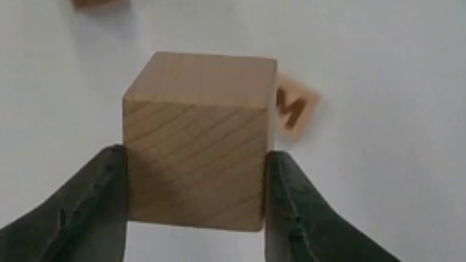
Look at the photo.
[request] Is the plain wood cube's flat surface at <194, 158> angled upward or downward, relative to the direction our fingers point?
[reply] up
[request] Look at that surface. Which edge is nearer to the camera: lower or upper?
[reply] upper
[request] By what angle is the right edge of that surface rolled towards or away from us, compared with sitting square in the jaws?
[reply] 5° towards
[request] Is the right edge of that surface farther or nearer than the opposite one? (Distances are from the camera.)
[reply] nearer
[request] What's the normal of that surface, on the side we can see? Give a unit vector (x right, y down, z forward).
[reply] x=-0.08, y=0.43, z=-0.90
